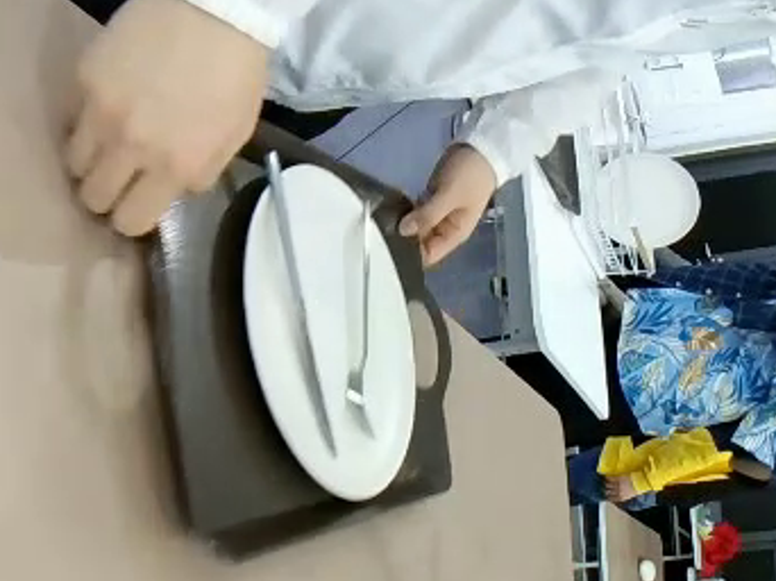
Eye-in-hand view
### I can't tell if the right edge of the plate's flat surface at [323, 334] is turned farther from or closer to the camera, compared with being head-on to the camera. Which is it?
Farther.

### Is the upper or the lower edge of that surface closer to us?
The lower edge.

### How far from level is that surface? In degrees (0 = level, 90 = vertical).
7 degrees.

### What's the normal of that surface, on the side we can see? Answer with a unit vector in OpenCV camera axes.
(0.84, -0.18, -0.51)

